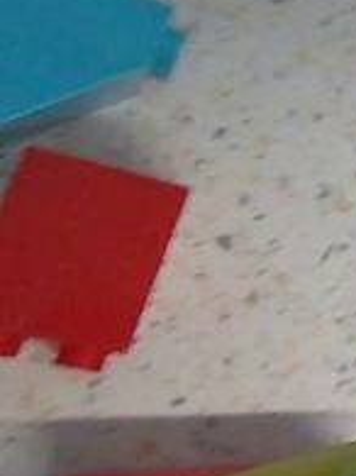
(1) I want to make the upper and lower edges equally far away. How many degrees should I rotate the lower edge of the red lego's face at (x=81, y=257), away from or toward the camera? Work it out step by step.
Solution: Normal (right, down, forward): (0.12, -0.06, -0.99)
Result: turn it 3° away from the camera
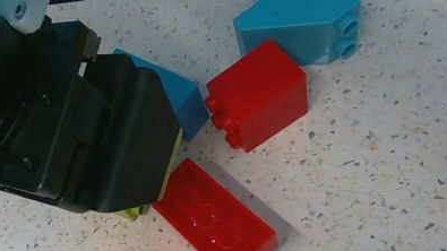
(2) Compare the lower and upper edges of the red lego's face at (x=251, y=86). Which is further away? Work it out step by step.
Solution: Normal (right, down, forward): (-0.19, -0.47, -0.86)
Result: upper
